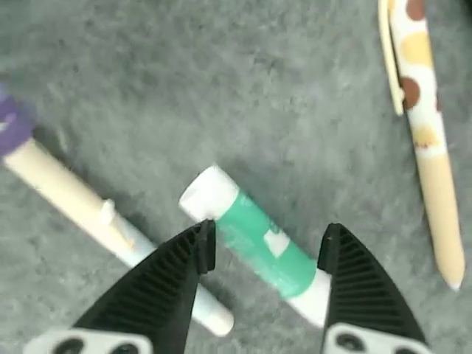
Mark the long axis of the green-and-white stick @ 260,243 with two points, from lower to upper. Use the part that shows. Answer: 331,318 and 196,177
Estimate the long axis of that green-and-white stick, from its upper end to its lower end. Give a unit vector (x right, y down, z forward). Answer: [0.67, 0.72, 0.19]
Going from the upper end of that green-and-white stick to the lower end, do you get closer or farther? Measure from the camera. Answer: Farther.
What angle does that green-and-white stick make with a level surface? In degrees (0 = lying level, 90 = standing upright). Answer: 5°.
